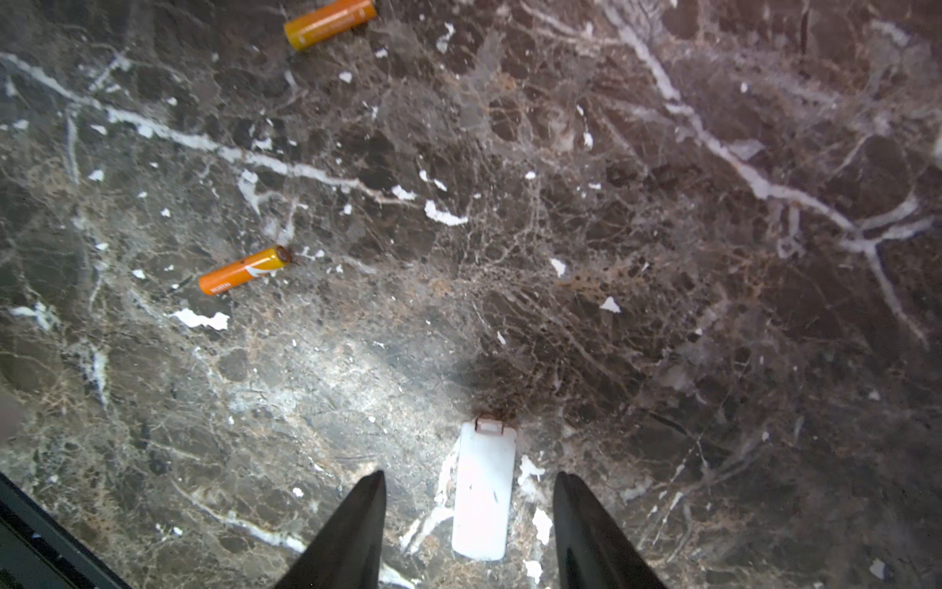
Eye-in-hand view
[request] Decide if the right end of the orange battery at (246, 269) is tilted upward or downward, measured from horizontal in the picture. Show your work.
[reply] Ends: right (287, 251); left (201, 289)
Result: Up.
